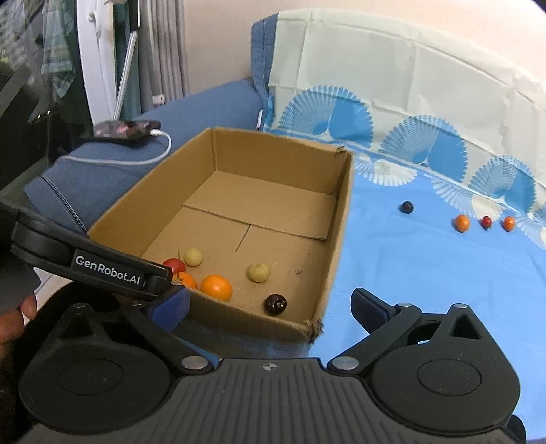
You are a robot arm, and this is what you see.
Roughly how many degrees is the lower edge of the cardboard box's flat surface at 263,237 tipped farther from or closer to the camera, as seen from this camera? 44° closer to the camera
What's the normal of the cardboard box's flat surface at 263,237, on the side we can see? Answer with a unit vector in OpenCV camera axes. (0.03, -0.74, -0.67)
